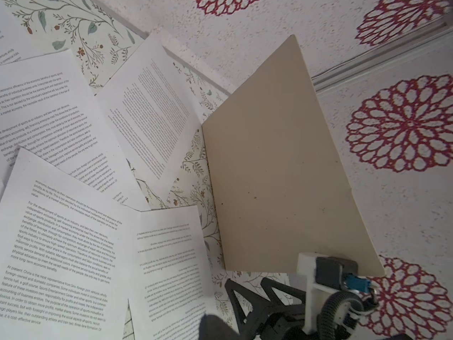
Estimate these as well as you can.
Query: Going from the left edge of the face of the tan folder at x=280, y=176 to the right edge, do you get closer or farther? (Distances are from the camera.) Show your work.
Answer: Normal (right, down, forward): x=-0.75, y=-0.07, z=-0.66
Result: Closer.
